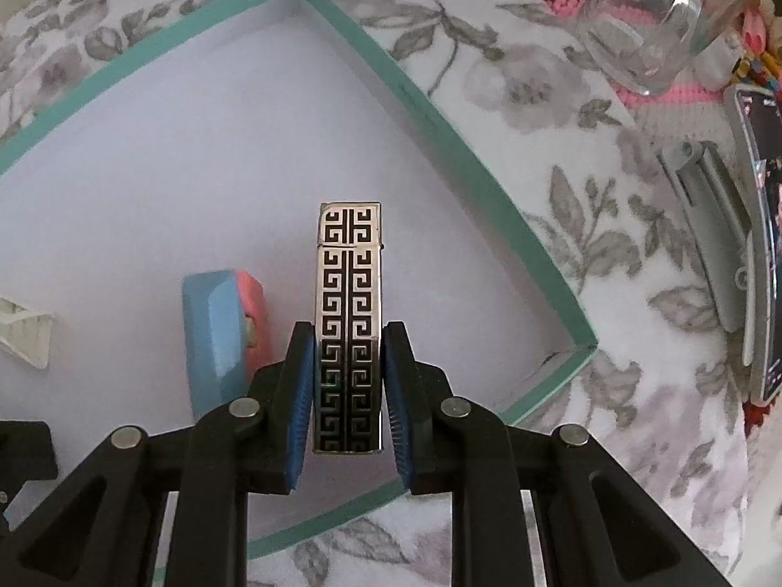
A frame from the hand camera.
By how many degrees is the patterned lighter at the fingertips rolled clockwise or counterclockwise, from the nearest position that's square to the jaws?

0°

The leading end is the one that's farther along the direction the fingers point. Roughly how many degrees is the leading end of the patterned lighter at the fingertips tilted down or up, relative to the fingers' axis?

55° up

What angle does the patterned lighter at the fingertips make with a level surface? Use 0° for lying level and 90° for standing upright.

0°

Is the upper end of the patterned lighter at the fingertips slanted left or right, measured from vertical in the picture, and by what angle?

0°

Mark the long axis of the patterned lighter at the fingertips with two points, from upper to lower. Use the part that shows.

(348, 201) and (349, 455)

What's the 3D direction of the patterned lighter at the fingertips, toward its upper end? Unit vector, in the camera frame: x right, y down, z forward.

(-0.03, -0.98, 0.19)

